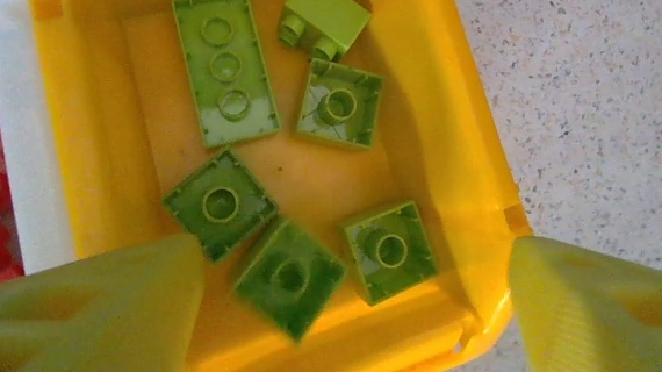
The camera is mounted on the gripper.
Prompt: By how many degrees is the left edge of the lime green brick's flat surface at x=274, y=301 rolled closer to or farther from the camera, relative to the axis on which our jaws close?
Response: closer to the camera by 22°

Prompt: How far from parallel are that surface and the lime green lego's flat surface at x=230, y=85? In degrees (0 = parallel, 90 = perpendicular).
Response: 13°

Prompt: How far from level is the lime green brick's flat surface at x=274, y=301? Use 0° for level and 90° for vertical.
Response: 11°

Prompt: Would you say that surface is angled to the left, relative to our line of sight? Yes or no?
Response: no

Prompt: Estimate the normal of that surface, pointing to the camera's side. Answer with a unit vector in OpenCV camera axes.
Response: (0.33, -0.16, -0.93)

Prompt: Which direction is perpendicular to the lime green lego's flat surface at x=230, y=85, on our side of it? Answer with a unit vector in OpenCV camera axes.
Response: (0.20, 0.03, -0.98)

